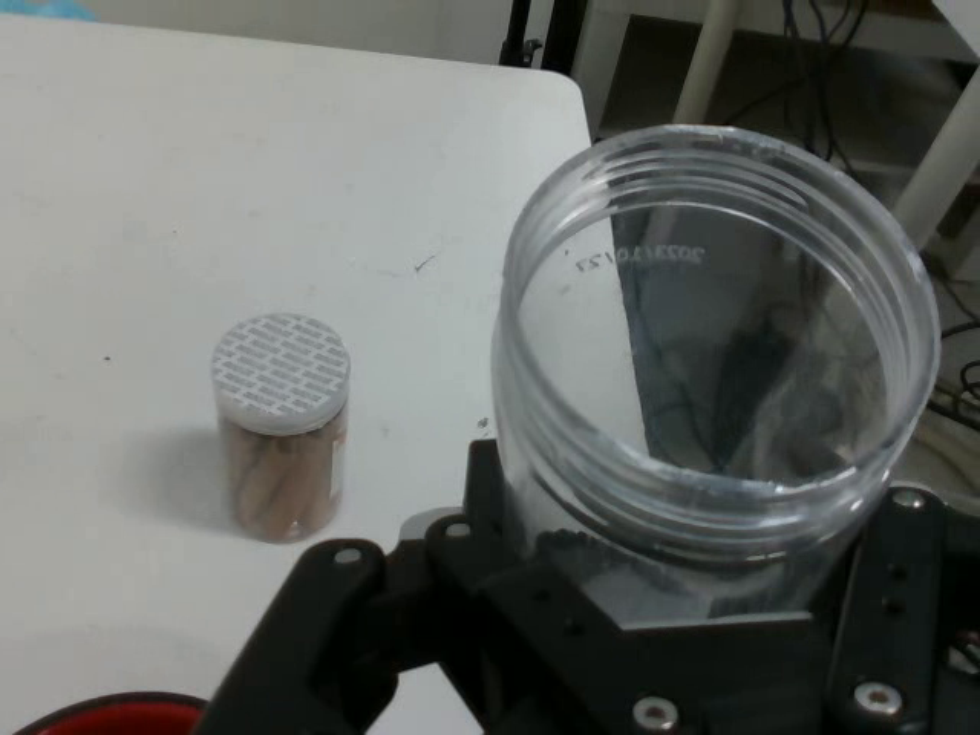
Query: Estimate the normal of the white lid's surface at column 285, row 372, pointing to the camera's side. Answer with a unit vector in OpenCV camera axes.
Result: [0.15, -0.61, -0.77]
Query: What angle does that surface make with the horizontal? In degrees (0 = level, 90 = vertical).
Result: 1°.
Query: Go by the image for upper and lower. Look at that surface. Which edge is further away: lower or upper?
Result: Upper.
